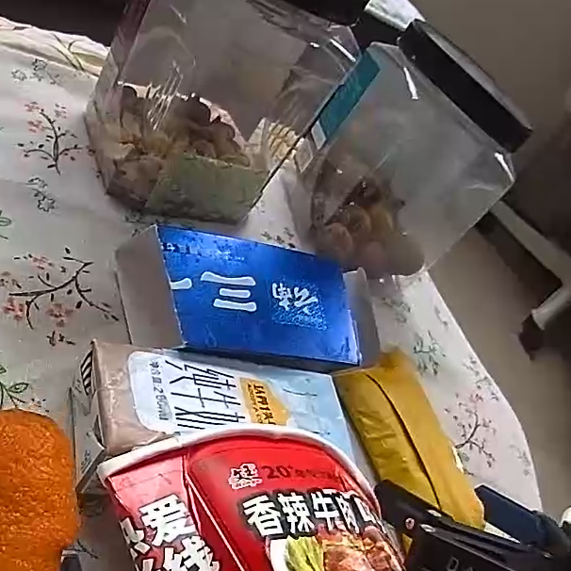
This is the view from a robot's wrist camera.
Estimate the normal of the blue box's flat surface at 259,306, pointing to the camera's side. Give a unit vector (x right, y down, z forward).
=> (0.60, -0.43, -0.68)
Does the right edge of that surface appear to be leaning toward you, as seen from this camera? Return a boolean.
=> False
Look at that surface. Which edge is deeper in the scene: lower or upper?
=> The upper edge
